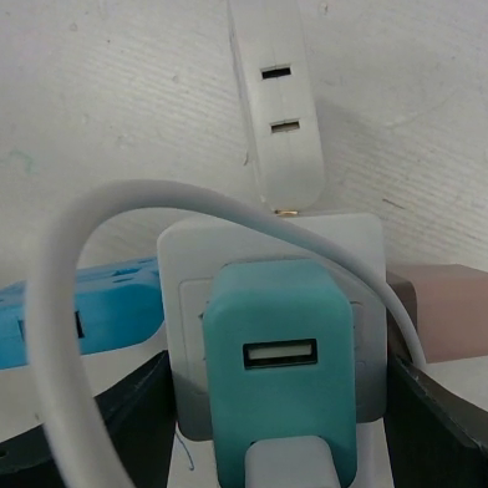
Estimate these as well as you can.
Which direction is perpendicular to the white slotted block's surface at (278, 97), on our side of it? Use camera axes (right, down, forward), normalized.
(-0.01, 0.09, -1.00)

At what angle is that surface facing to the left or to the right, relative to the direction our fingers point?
6 degrees to the right

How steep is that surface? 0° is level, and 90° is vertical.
14 degrees

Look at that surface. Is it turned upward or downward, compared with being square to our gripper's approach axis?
upward

